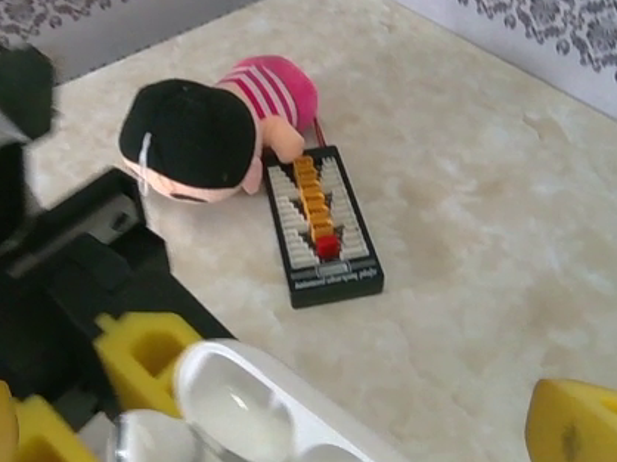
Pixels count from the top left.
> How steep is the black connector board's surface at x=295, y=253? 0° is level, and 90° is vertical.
1 degree
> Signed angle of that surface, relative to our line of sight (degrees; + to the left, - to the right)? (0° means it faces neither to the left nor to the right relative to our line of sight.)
1
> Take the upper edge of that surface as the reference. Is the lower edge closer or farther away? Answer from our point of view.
closer
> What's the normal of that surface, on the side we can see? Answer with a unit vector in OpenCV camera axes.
[0.00, -0.64, -0.77]
